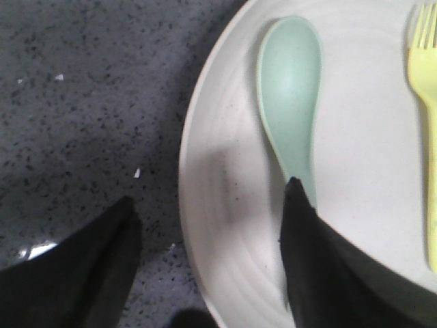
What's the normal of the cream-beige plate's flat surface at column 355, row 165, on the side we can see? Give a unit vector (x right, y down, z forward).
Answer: [0.27, 0.02, -0.96]
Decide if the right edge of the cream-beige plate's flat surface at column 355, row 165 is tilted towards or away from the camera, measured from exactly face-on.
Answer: away from the camera
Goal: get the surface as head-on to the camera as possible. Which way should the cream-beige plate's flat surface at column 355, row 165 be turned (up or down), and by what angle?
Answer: turn it up by 2 degrees
